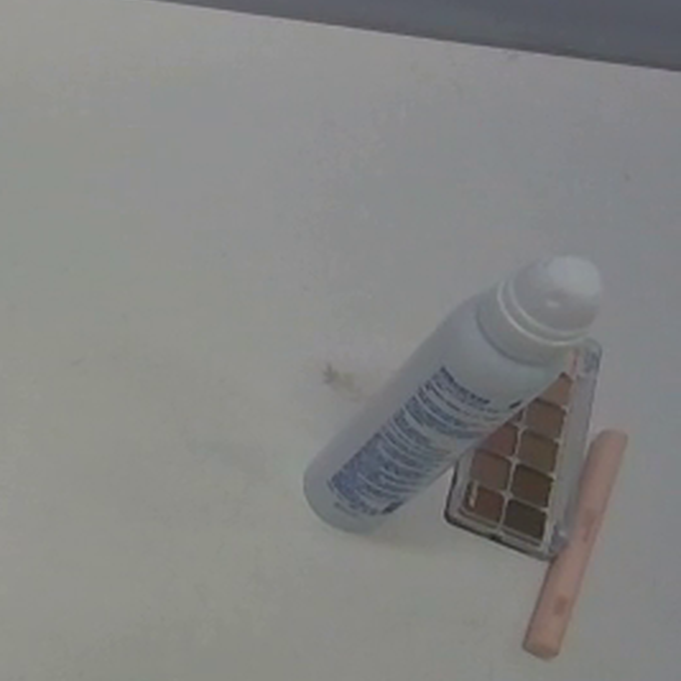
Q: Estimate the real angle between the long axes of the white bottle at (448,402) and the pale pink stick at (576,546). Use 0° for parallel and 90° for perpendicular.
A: 87°
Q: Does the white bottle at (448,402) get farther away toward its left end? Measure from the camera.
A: yes
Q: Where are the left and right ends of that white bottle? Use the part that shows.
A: (325,520) and (591,264)
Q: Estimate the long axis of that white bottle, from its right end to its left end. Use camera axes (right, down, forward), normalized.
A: [-0.43, 0.60, 0.67]
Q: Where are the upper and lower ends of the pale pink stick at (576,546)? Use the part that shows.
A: (615,431) and (539,656)
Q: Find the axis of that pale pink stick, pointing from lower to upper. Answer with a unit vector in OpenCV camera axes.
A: [0.28, -0.66, 0.69]
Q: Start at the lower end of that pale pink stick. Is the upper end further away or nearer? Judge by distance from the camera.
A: further away
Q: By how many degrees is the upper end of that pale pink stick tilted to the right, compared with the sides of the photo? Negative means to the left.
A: 19
